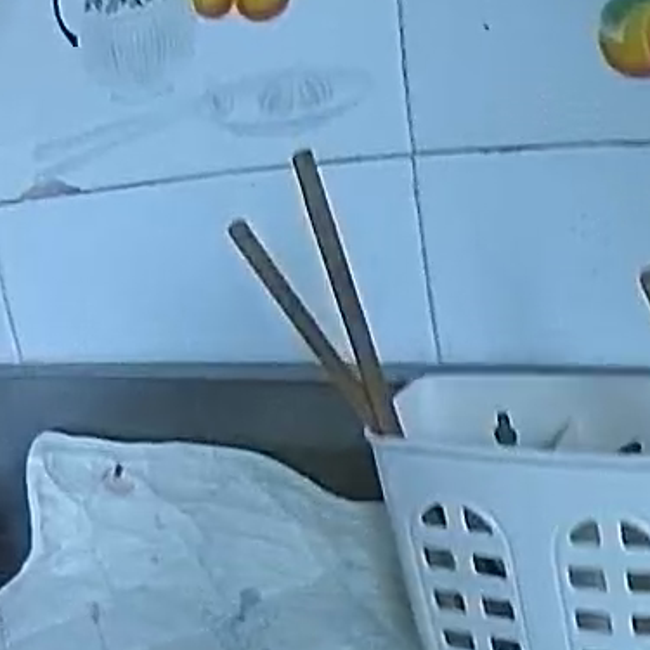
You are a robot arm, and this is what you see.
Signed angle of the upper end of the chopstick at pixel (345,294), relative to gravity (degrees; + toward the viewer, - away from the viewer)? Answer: -5
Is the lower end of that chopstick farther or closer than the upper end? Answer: Farther.
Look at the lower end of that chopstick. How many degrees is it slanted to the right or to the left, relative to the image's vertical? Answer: 18° right.
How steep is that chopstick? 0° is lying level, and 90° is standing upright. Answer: 80°.
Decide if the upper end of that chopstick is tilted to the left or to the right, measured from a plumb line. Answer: Left.
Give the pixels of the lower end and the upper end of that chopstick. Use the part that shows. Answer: (393,438) and (301,149)
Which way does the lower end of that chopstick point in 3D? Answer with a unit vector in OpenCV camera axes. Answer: (0.33, 0.93, 0.19)
